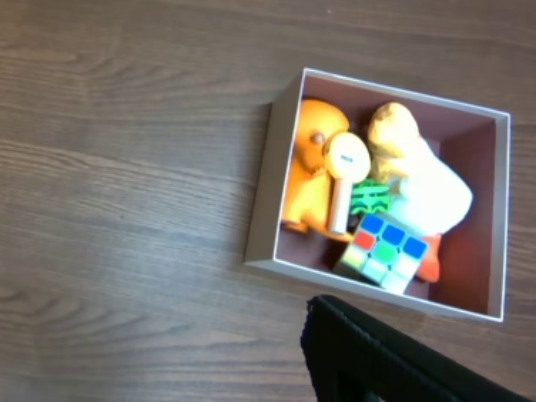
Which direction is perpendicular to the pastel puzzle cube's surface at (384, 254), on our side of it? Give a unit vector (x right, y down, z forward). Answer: (0.03, -0.25, -0.97)
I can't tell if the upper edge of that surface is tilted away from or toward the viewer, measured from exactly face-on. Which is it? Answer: away from the viewer
